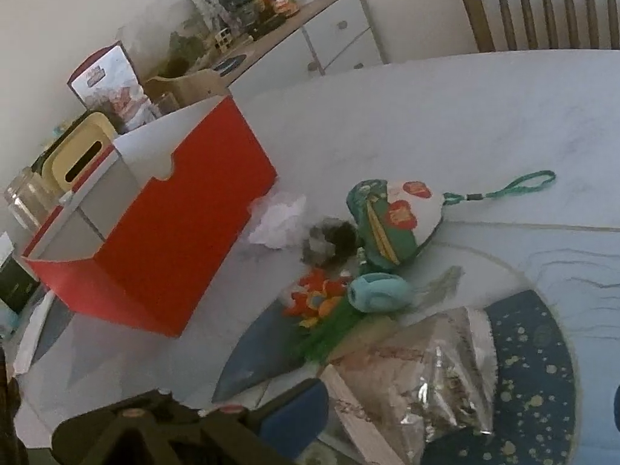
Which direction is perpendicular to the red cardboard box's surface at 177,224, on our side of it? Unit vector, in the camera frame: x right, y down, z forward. [0.77, -0.03, -0.64]
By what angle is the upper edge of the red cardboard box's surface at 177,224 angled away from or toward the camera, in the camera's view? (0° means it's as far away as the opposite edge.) Away from the camera by 4 deg.
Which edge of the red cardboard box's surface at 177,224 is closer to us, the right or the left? The left edge.
